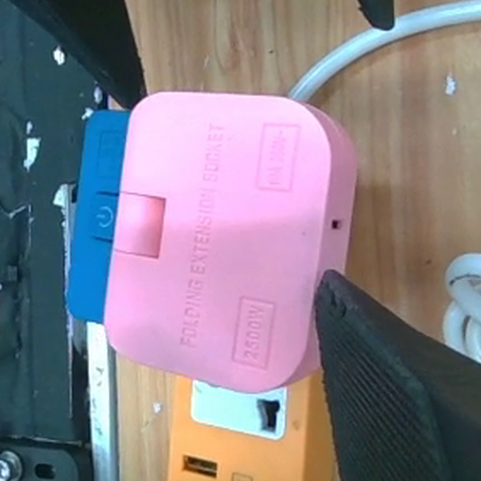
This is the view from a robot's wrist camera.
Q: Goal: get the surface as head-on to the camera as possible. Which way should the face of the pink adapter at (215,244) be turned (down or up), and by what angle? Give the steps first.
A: Normal (right, down, forward): (-0.43, 0.00, -0.90)
Result: 0 degrees
